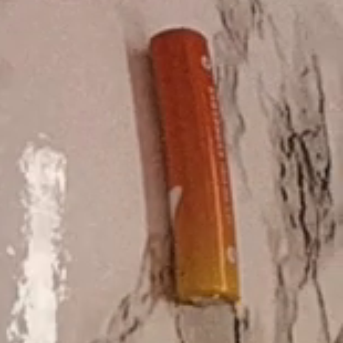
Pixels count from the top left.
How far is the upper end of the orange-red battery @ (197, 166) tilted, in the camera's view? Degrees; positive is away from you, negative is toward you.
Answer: 20
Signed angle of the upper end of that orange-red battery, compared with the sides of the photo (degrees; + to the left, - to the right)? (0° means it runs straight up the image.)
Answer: 6
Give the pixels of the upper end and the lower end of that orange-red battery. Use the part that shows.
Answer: (178, 30) and (205, 302)
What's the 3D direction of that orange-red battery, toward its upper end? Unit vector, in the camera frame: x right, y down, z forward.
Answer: [-0.05, -0.94, 0.32]
